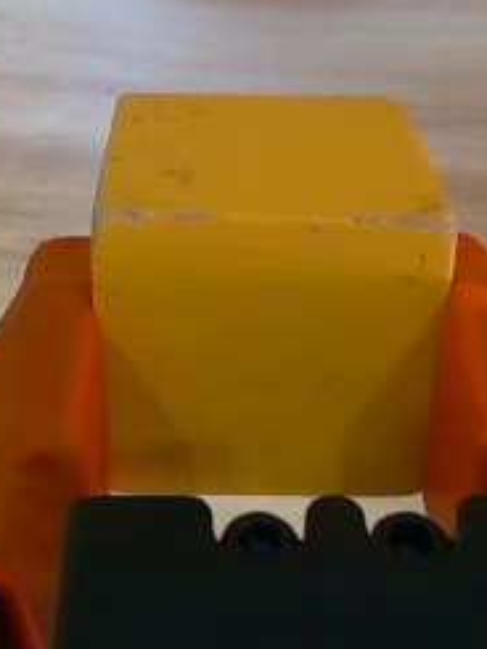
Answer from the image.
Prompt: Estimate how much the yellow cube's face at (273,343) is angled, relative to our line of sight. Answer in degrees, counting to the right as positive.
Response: 5

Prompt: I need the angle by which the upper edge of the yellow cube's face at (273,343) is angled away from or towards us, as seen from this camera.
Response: 34 degrees towards

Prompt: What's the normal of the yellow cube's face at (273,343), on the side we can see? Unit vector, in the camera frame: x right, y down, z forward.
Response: (0.04, 0.55, -0.84)

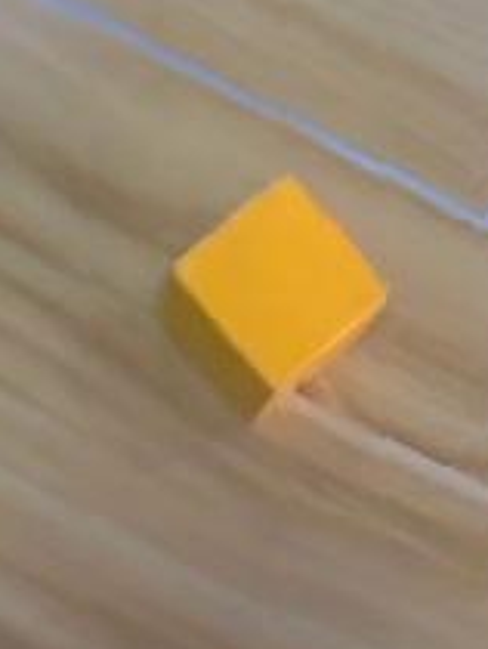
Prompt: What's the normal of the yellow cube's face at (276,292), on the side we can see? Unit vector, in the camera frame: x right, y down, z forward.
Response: (0.17, -0.30, -0.94)

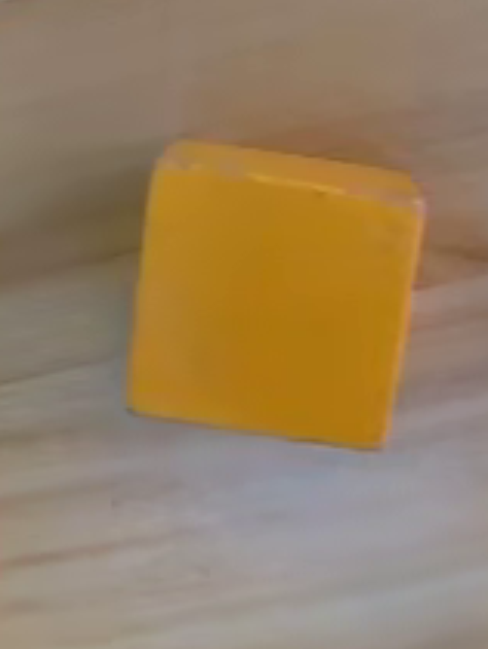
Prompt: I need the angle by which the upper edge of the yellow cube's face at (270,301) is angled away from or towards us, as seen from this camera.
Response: 11 degrees towards

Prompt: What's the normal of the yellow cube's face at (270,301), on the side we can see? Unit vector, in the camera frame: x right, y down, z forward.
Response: (-0.03, 0.21, -0.98)

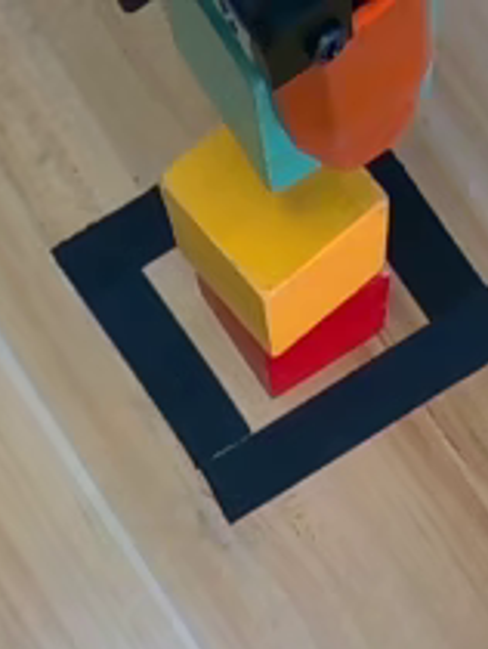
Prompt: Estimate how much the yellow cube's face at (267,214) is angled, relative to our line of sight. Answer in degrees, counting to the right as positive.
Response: -4

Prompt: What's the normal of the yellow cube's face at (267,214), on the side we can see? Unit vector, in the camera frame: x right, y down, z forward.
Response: (-0.08, -0.39, -0.92)

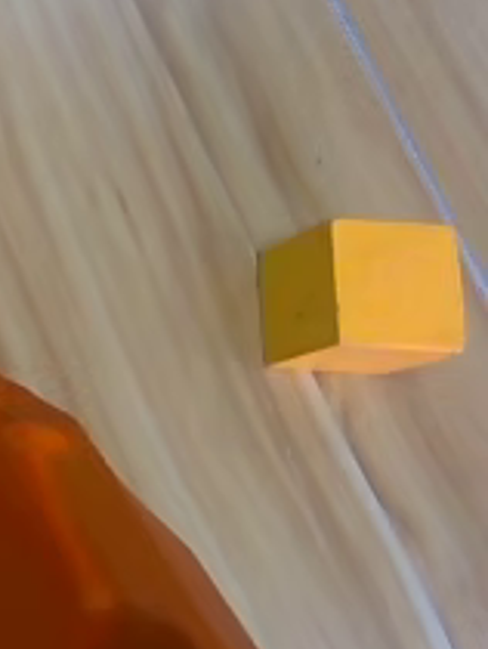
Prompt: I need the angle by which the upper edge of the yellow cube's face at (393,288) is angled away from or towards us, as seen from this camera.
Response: 15 degrees away

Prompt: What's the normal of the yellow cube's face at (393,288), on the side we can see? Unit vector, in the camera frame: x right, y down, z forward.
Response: (0.50, -0.19, -0.85)

